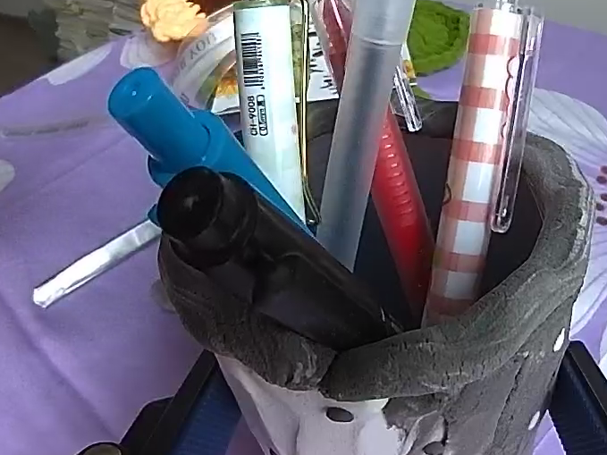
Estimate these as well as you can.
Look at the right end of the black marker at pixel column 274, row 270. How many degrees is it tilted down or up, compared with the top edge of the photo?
35° down
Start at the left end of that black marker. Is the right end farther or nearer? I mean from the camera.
farther
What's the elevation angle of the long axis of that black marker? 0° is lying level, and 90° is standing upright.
58°
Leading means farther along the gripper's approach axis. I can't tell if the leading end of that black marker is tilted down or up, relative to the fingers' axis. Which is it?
down
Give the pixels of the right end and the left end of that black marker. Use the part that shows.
column 388, row 347 and column 164, row 188
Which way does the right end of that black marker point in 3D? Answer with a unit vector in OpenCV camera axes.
(0.61, 0.50, 0.61)
